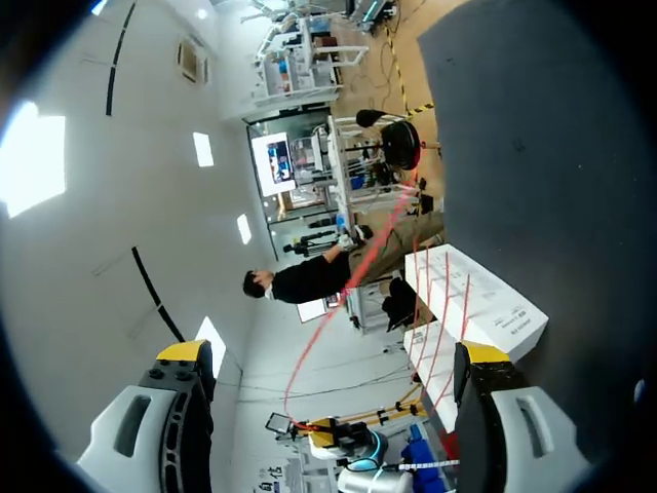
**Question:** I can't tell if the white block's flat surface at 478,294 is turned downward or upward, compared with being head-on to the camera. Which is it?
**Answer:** up

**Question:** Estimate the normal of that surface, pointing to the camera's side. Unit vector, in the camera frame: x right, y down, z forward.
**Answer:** (-0.19, -0.90, -0.38)

